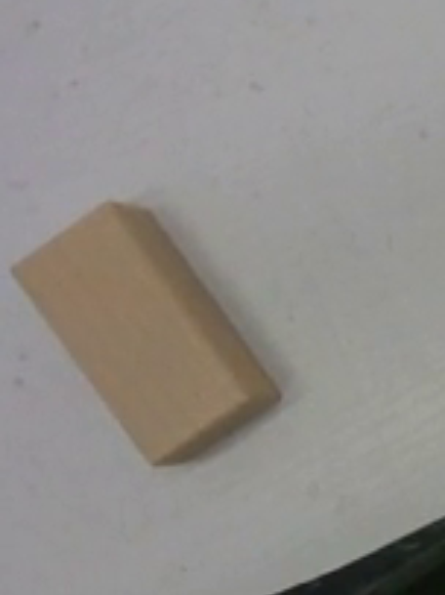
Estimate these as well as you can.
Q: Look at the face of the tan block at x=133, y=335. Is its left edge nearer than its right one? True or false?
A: false
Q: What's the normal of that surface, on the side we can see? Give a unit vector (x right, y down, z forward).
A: [-0.54, -0.03, -0.84]
